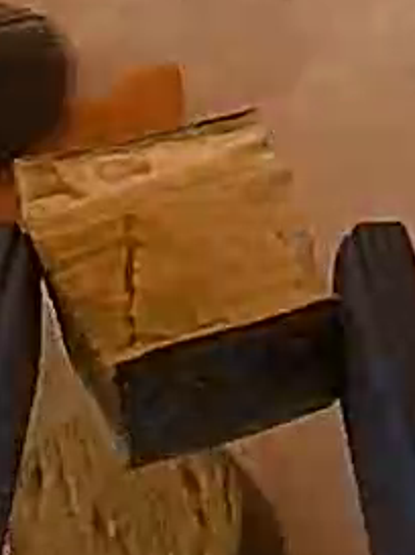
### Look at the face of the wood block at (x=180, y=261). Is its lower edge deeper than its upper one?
No.

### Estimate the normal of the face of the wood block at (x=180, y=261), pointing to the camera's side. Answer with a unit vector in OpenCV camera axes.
[-0.05, -0.52, -0.85]

